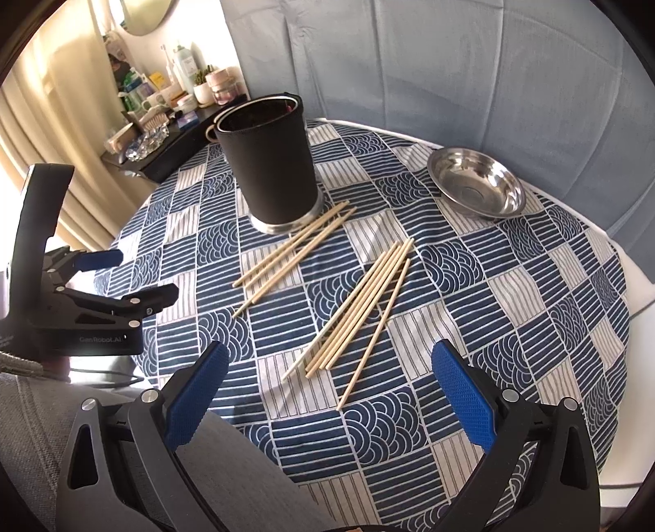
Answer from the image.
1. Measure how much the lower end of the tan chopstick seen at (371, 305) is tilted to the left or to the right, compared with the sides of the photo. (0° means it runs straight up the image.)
34° left
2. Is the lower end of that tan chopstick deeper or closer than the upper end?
closer
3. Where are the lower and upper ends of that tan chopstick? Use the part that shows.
(326, 369) and (413, 239)
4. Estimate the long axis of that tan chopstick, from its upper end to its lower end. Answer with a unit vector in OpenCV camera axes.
[-0.58, 0.73, -0.37]
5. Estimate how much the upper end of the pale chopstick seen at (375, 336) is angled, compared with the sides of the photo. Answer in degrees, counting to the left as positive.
-25
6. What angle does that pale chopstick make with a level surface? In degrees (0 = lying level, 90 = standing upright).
1°
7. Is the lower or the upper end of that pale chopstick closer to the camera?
lower
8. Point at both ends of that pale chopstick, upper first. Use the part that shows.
(409, 259) and (337, 410)
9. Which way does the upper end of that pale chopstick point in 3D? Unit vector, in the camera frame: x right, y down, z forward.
[0.47, -0.77, 0.43]
